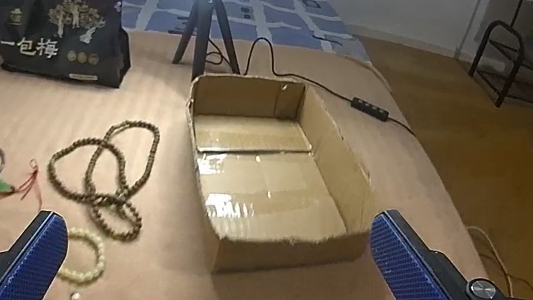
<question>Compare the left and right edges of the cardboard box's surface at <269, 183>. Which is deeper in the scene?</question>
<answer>right</answer>
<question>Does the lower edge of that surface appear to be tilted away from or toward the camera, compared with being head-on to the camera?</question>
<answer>toward</answer>
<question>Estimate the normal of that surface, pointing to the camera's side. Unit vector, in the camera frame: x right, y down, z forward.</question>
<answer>(0.20, -0.76, -0.62)</answer>
